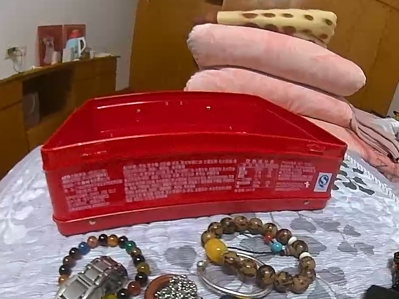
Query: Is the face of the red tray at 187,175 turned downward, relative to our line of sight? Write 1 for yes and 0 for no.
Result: 1
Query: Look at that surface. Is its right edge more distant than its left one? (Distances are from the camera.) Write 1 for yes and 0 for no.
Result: 1
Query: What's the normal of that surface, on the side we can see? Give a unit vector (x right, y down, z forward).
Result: x=0.22, y=0.34, z=-0.92
